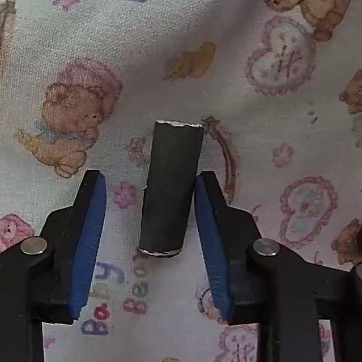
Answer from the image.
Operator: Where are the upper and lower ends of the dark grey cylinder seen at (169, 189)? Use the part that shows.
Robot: (180, 121) and (158, 257)
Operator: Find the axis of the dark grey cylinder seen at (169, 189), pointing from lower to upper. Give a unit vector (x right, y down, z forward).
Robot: x=0.15, y=-0.96, z=-0.22
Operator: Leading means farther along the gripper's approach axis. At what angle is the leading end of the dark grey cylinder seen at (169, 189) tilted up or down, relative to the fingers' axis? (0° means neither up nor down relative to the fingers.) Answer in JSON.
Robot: {"direction": "up", "degrees": 73}
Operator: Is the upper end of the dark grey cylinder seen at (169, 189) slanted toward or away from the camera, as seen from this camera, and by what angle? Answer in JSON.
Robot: {"direction": "toward", "degrees": 15}
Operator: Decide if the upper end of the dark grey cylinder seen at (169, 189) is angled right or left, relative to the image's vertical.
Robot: right
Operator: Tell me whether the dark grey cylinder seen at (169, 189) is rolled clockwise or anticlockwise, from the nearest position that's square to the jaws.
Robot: clockwise
